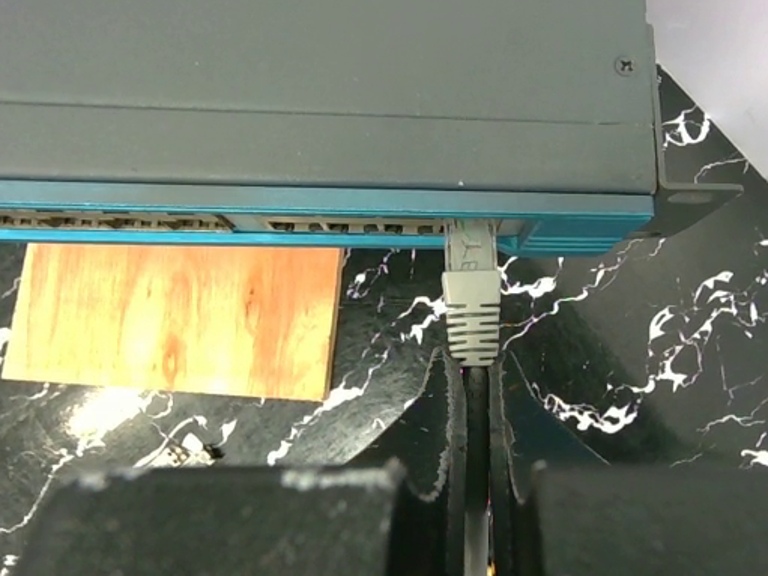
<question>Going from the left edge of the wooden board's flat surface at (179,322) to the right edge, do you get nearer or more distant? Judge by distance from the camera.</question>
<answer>Nearer</answer>
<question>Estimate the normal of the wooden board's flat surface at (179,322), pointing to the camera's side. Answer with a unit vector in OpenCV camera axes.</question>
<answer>(-0.16, -0.13, -0.98)</answer>
